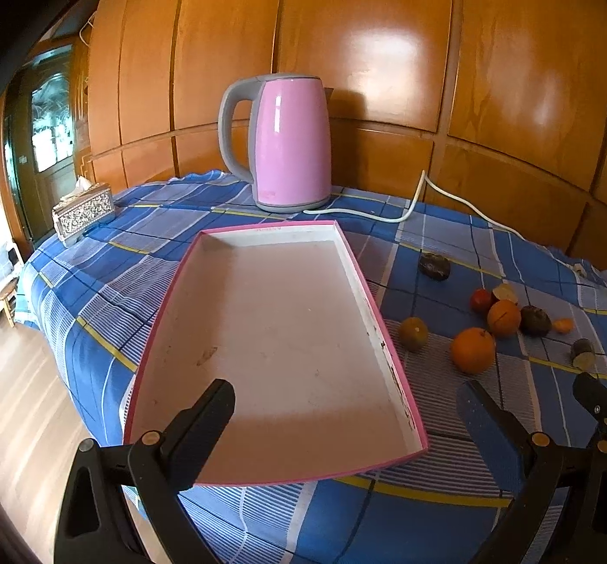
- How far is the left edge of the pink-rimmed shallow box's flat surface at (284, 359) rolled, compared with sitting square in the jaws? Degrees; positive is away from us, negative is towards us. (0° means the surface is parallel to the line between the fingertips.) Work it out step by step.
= Normal (right, down, forward): x=-0.02, y=-0.80, z=-0.60
Line between the fingertips: x=0.99, y=0.00, z=-0.14
Result: -3
